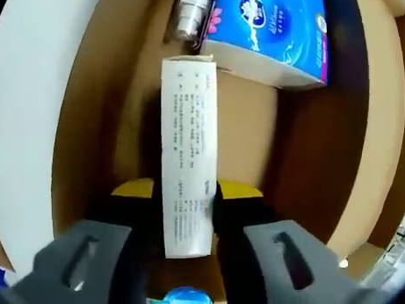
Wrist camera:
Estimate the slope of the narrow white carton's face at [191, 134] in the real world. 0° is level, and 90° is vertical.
1 deg
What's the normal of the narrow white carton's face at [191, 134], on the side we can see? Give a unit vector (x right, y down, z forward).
x=0.13, y=0.20, z=-0.97
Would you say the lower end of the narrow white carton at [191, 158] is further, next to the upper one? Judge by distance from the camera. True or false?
true
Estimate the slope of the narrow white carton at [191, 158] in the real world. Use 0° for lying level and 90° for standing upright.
1 deg
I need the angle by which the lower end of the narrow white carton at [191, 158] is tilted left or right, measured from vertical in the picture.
left by 1 deg
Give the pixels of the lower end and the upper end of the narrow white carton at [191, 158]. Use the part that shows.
[186, 258] and [192, 56]
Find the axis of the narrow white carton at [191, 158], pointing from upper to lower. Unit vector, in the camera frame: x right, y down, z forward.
x=-0.02, y=0.98, z=0.18
